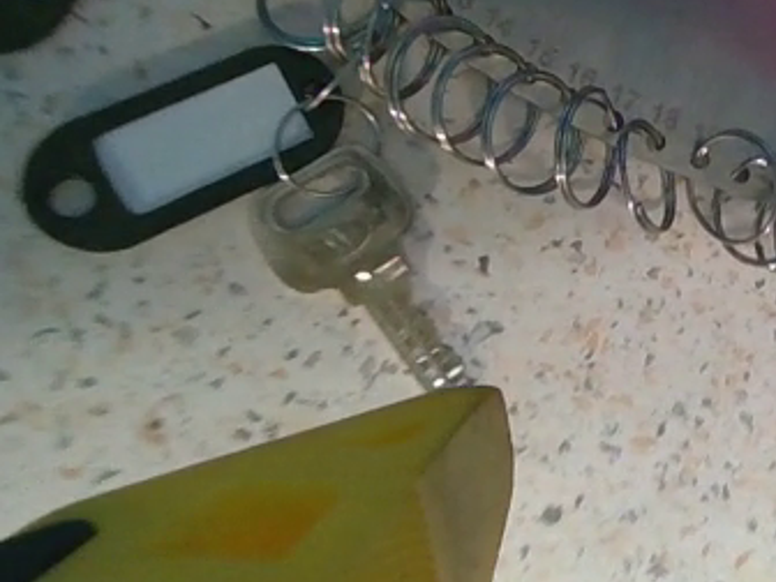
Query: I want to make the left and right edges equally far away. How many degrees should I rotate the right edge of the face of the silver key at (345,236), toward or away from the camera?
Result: turn it 3° away from the camera
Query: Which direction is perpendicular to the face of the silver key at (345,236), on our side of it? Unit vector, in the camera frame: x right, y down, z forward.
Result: (-0.01, 0.05, -1.00)
